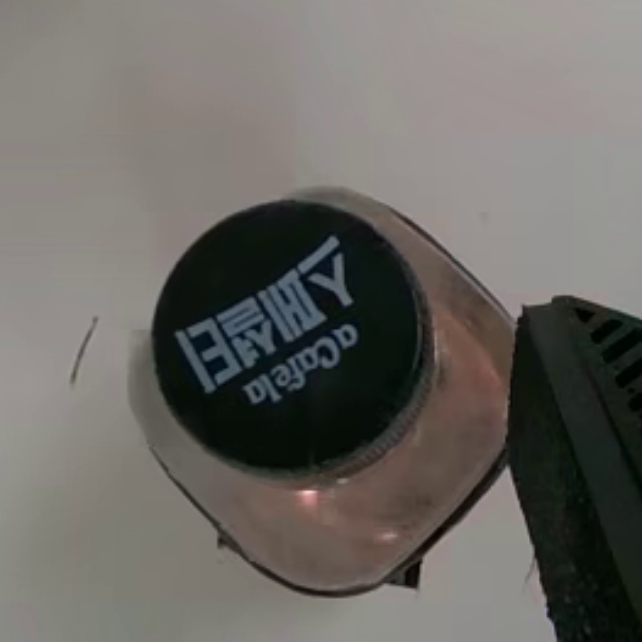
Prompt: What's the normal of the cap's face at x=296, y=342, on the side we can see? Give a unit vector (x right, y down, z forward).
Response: [-0.10, -0.21, -0.97]

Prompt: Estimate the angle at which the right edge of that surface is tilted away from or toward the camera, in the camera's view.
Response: 7 degrees toward the camera

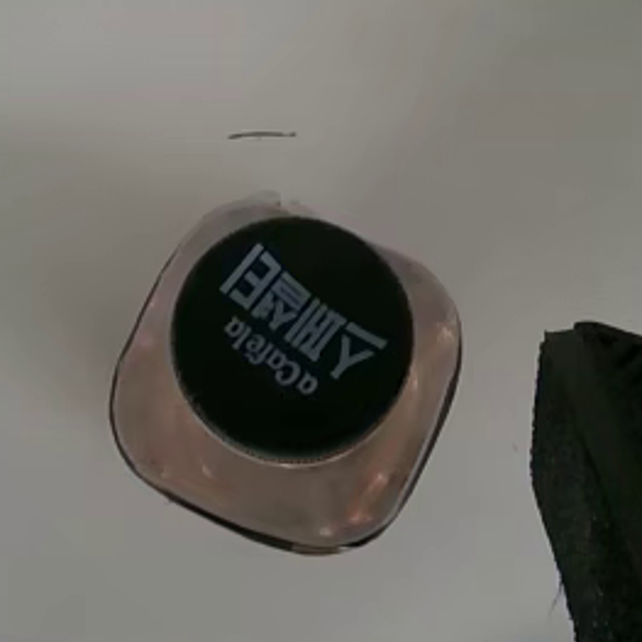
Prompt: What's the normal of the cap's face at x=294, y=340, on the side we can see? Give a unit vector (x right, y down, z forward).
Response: [0.08, -0.17, -0.98]

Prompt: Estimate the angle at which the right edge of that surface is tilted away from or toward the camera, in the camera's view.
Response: 3 degrees away from the camera

